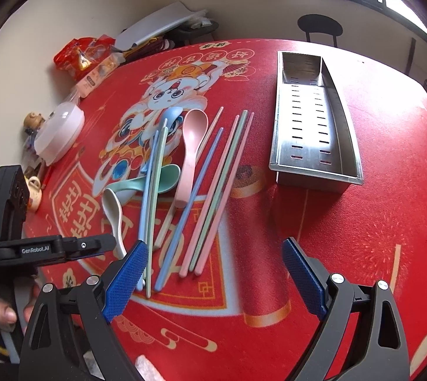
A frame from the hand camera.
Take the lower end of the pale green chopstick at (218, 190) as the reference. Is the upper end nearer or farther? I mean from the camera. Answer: farther
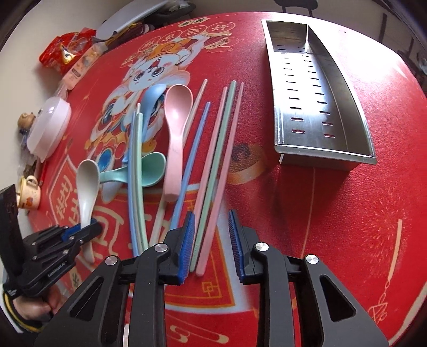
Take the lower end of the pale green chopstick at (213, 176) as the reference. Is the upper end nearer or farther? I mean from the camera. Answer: farther
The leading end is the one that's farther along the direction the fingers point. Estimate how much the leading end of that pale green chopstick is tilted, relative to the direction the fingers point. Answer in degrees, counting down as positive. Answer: -61
